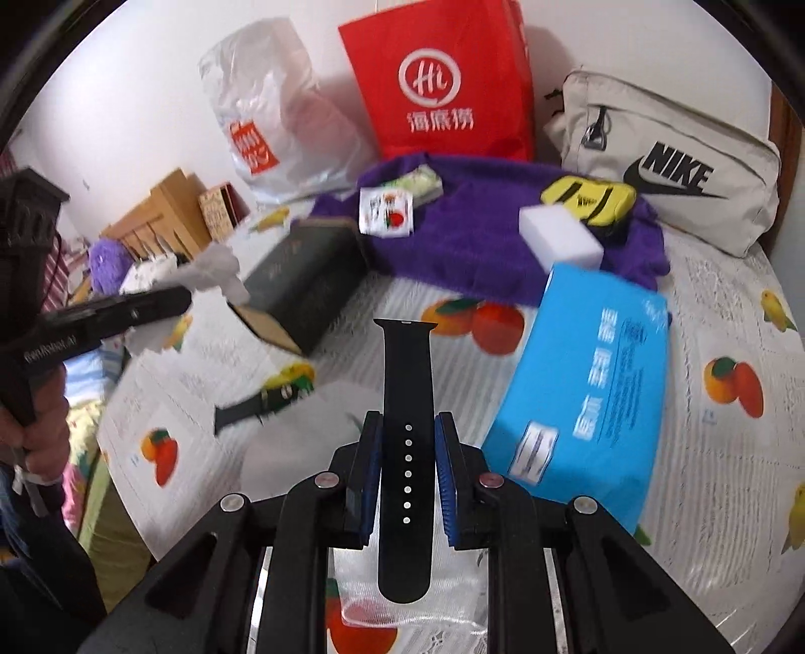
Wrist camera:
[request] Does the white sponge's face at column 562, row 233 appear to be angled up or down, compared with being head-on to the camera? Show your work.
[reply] Normal (right, down, forward): x=-0.26, y=-0.58, z=-0.77
Result: up
